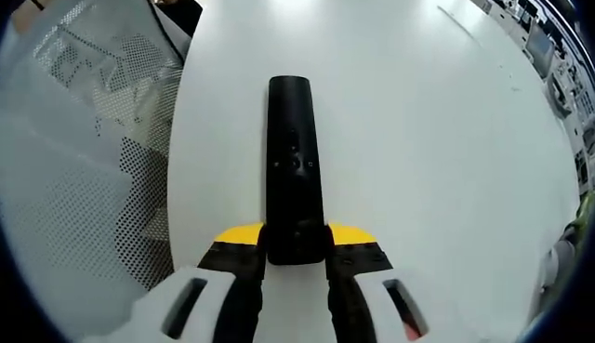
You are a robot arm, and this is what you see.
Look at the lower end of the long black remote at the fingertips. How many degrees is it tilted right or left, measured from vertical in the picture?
Right by 2°
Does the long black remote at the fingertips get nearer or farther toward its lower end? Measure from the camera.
Nearer
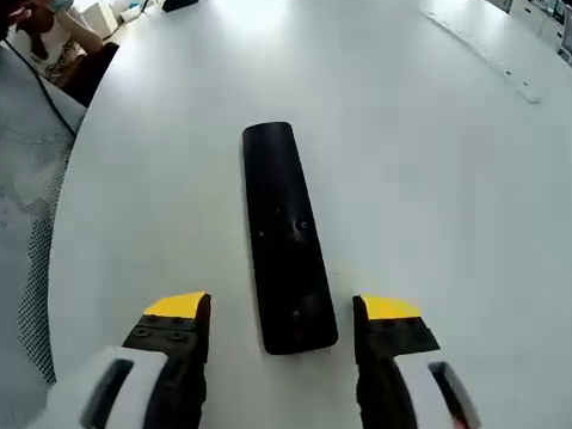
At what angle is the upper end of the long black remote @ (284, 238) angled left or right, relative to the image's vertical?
Left by 9°
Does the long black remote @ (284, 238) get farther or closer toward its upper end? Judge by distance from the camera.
Farther
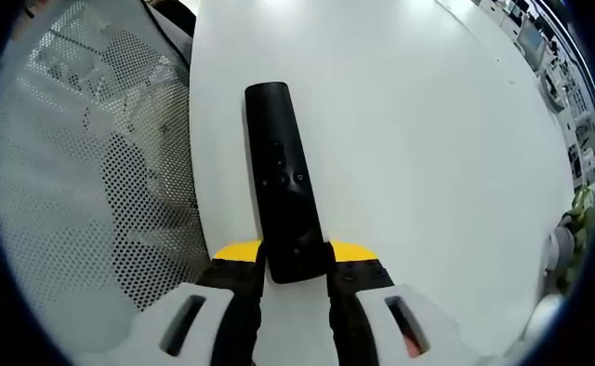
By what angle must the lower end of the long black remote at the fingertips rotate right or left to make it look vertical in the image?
Turn it left by 8°
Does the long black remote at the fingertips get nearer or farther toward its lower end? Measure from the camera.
Nearer
